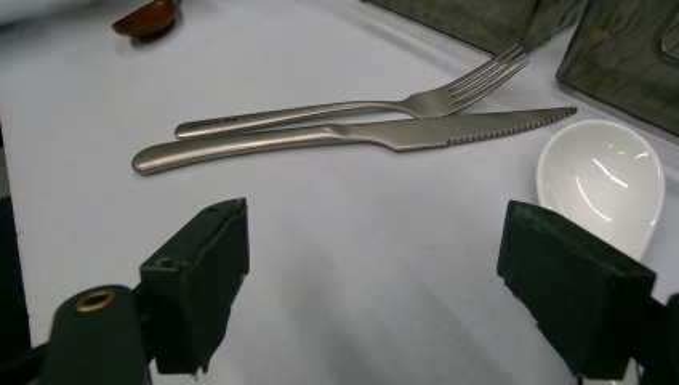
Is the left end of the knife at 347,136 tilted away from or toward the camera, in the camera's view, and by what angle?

Away from the camera by 5 degrees

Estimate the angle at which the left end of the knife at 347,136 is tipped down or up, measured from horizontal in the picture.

Down by 4 degrees

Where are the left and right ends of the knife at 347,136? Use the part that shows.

130,152 and 575,120

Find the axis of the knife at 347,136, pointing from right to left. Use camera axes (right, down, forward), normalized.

[-0.99, 0.06, 0.10]

